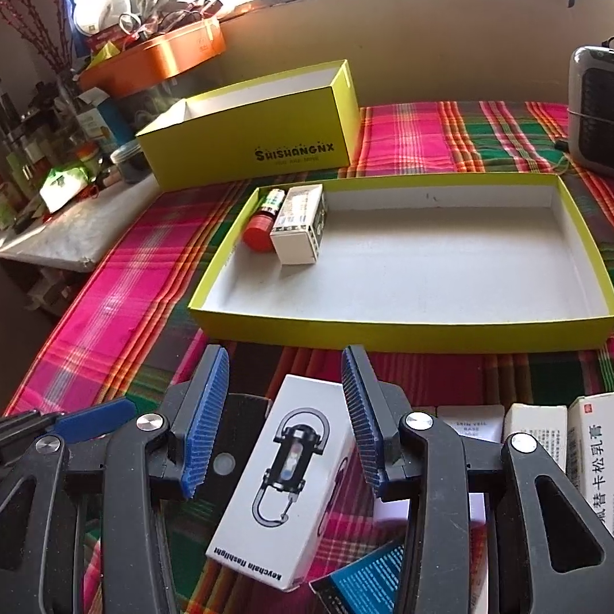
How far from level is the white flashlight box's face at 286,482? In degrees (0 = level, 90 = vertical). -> 1°.
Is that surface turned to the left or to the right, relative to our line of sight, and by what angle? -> Left by 16°.
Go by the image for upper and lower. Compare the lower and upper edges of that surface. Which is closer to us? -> Lower.
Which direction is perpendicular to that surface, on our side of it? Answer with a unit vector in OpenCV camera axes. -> (-0.23, -0.62, -0.75)
